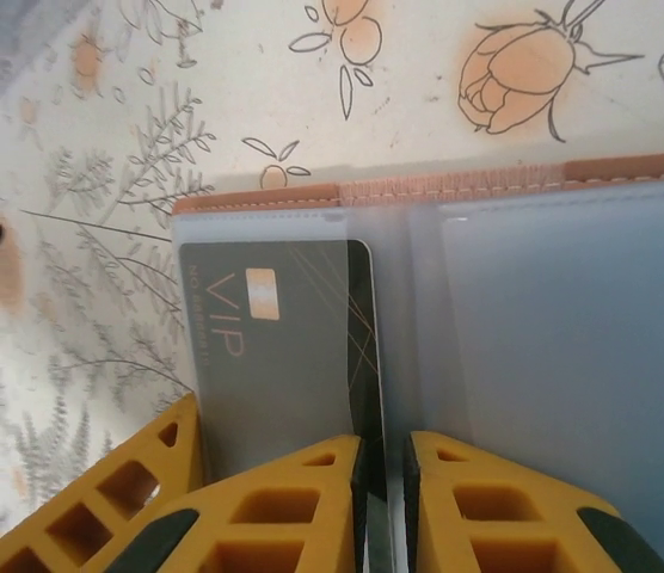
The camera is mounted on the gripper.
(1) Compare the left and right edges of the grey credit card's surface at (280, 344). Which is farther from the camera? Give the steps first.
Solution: Normal (right, down, forward): [-0.57, 0.19, -0.80]
Result: The left edge.
